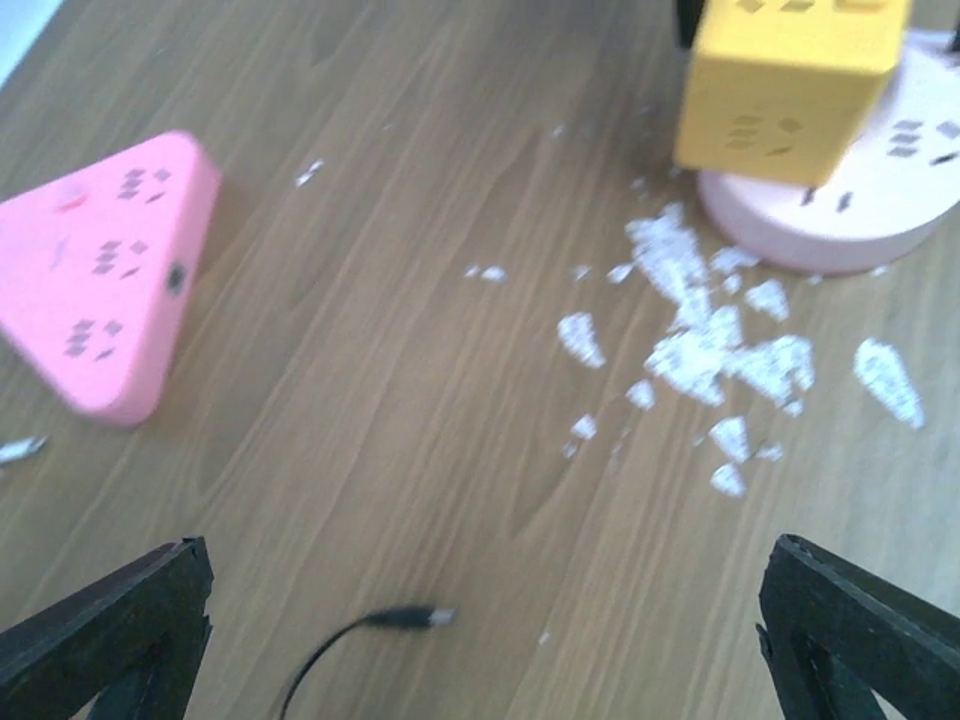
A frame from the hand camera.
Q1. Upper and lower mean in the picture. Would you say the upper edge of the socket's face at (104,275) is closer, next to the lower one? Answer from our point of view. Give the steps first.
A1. Normal (right, down, forward): (-0.01, -0.31, -0.95)
Result: no

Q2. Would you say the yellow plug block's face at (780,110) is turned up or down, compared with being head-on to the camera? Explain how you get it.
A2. Normal (right, down, forward): (-0.32, 0.90, -0.29)
Result: down

